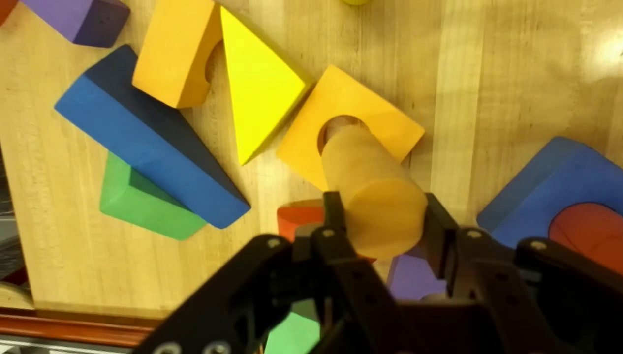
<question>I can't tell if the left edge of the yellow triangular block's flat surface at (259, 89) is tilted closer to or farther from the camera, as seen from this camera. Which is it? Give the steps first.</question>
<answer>Normal (right, down, forward): (-0.26, 0.24, -0.93)
Result: Farther from the camera.</answer>
